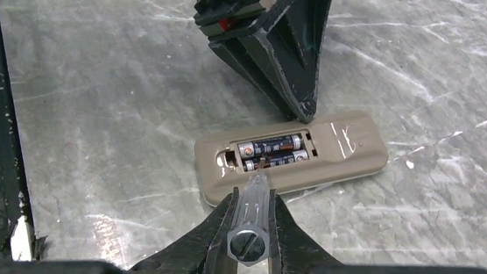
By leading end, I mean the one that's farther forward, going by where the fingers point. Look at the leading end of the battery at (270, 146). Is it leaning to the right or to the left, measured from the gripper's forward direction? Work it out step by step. Ends: right (301, 140); left (239, 151)
Axis, left to right (right, down, forward): (0.97, -0.16, 0.18)
Fingers: (0.05, -0.72, 0.69)
Result: Right
